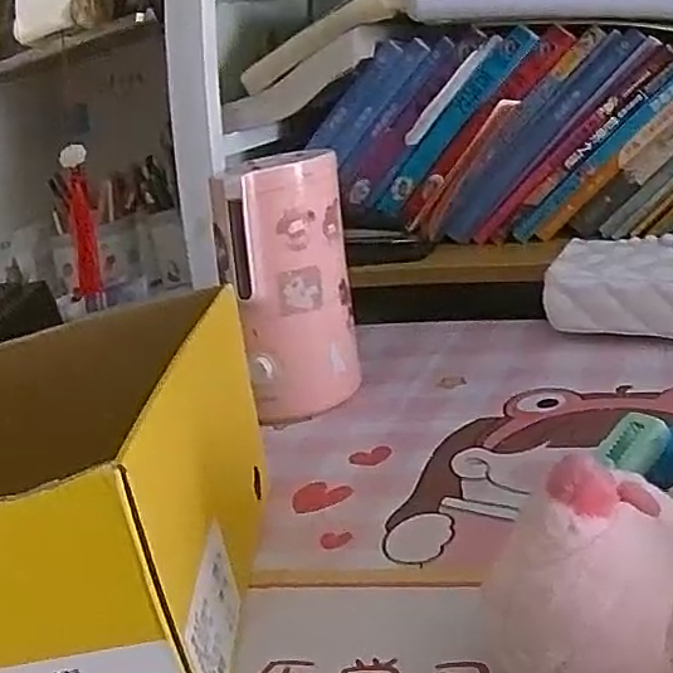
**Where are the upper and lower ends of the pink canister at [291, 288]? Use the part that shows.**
[273, 159] and [316, 416]

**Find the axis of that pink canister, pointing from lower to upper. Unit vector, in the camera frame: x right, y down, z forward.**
(-0.20, -0.94, -0.29)

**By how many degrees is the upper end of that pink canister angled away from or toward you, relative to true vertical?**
0°.

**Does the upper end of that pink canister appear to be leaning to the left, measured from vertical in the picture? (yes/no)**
Yes.

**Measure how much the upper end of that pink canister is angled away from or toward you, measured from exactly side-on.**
14° toward me.

